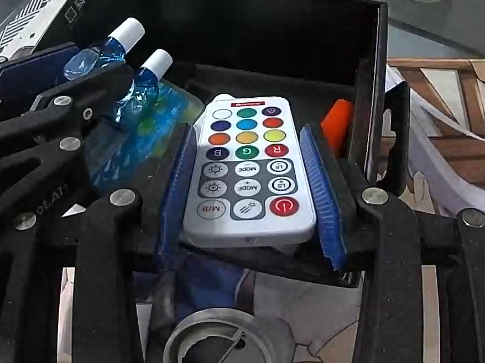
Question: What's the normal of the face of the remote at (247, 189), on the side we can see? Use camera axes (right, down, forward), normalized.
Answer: (-0.10, -0.68, -0.73)

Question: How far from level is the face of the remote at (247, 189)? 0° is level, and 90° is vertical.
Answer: 25°.

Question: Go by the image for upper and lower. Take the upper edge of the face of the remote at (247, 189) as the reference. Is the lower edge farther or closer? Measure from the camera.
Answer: Closer.

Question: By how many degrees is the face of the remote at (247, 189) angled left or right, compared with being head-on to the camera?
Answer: Left by 7°.

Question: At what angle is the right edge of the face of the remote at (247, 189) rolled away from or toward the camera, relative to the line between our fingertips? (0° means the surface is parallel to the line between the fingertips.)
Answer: Toward by 6°.

